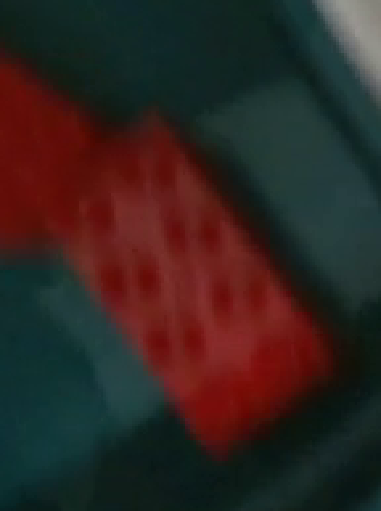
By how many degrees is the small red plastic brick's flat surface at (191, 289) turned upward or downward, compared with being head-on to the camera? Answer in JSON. {"direction": "up", "degrees": 1}
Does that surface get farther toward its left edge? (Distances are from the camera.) Yes.
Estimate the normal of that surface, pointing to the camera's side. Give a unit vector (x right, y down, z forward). (-0.43, -0.05, -0.90)
